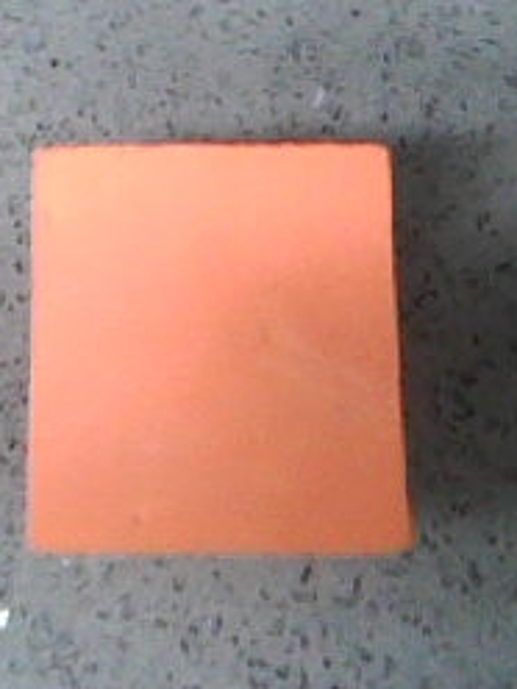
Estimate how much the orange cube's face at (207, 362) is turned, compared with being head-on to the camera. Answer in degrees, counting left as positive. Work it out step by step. Normal (right, down, forward): [0.07, -0.13, -0.99]
Result: -2
